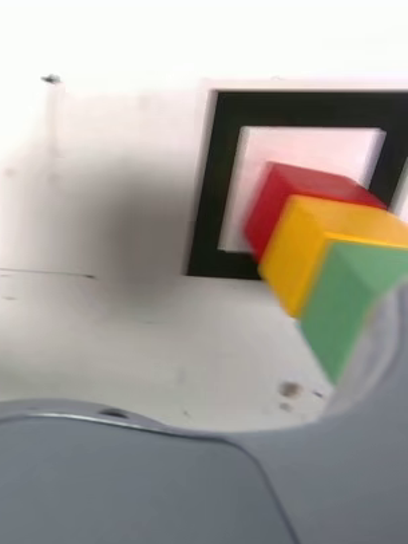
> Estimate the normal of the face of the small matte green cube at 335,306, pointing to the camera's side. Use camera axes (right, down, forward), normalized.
x=-0.93, y=-0.08, z=-0.36
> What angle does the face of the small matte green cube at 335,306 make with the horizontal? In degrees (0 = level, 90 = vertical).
84°
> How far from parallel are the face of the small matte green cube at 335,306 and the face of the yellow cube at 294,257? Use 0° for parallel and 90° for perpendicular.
5°
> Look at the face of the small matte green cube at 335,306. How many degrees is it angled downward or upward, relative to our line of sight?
upward by 7°
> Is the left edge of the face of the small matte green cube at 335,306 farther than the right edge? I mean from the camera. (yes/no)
yes
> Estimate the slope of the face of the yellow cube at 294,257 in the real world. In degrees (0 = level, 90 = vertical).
89°
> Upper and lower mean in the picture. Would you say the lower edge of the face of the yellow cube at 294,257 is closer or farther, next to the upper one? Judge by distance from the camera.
closer
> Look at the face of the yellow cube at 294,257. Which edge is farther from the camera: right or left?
the left edge
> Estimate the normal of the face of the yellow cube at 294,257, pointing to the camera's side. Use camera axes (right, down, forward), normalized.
x=-0.94, y=-0.14, z=-0.30
